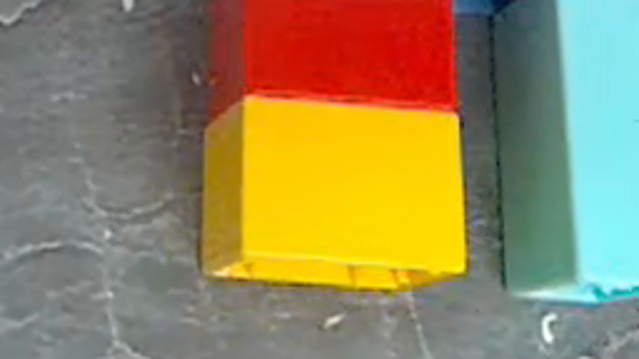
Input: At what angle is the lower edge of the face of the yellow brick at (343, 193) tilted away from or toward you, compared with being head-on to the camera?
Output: Toward by 5 degrees
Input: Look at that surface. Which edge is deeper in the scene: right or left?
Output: Right
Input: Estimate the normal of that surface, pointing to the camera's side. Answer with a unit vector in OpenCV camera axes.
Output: x=0.25, y=-0.09, z=-0.96
